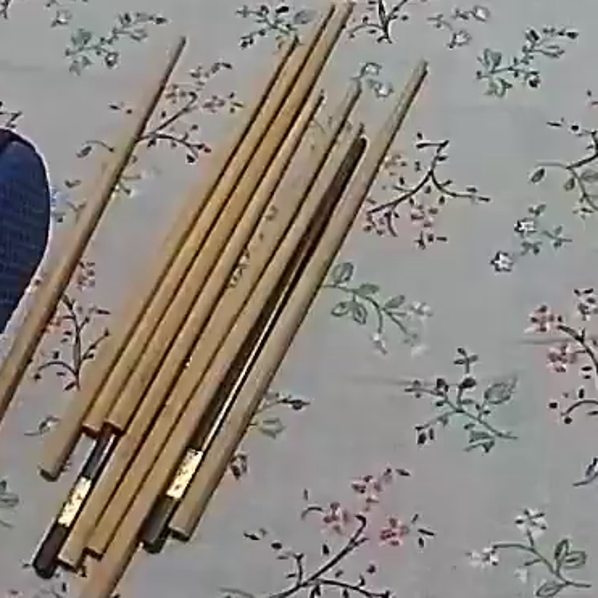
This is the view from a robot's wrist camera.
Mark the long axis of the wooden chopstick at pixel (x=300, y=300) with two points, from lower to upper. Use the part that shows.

(x=176, y=534) and (x=424, y=61)

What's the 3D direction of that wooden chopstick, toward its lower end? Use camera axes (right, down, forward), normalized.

x=-0.43, y=0.83, z=-0.36

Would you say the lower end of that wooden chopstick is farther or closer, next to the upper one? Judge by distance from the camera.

Closer

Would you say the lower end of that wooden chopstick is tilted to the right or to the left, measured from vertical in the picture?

Left

